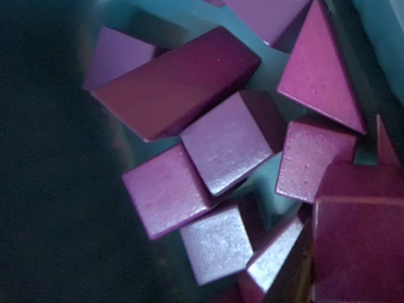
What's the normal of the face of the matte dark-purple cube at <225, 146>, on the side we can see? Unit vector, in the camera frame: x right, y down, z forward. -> (-0.54, 0.19, -0.82)
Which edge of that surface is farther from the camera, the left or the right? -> The left edge
